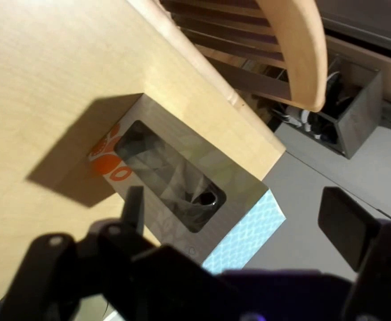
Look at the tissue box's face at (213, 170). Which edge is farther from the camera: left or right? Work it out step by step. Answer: Normal (right, down, forward): x=-0.38, y=-0.38, z=-0.84
Result: left
